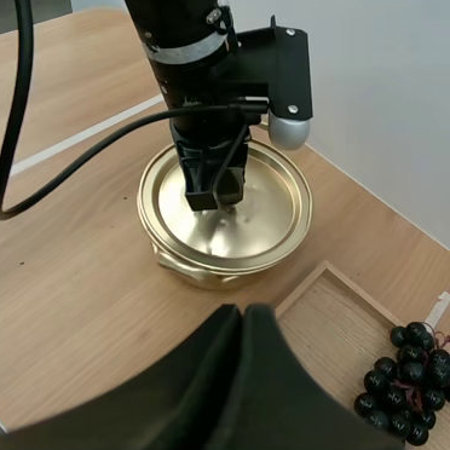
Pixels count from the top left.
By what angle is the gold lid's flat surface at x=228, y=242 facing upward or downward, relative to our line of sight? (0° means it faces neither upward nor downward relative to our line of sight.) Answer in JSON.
{"direction": "up", "degrees": 34}
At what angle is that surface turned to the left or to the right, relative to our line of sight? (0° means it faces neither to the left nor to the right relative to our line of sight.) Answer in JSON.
{"direction": "right", "degrees": 8}
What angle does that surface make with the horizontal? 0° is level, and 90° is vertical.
0 degrees
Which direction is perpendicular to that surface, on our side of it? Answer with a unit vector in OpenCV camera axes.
x=0.12, y=-0.58, z=-0.80
